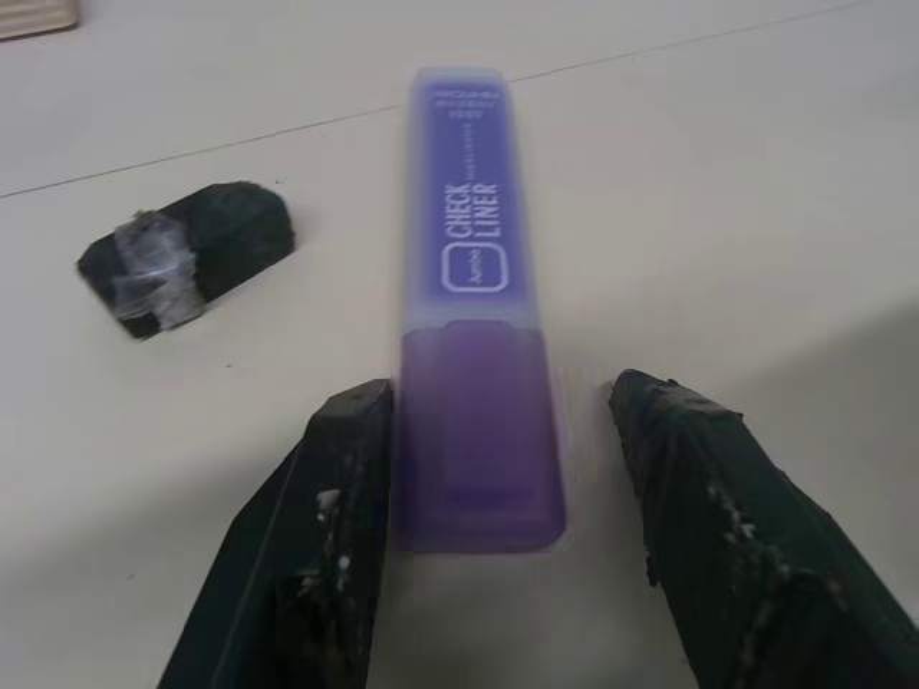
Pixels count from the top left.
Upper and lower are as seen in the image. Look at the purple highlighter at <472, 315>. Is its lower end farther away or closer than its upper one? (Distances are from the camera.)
closer

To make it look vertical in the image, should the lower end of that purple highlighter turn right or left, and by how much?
turn it left by 5°

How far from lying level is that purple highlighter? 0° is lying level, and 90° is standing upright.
0°

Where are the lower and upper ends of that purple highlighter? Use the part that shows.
<492, 552> and <452, 68>

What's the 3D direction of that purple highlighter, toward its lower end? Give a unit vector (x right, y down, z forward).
(0.05, 0.84, -0.55)

